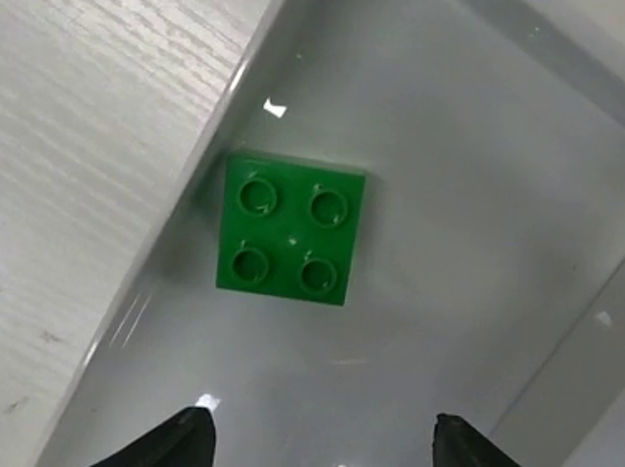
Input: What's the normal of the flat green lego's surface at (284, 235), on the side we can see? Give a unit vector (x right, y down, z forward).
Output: [-0.01, 0.19, -0.98]
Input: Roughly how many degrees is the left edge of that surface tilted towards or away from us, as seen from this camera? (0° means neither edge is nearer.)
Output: Away by 3 degrees
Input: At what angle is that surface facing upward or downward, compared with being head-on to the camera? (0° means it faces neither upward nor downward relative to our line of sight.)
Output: Down by 11 degrees
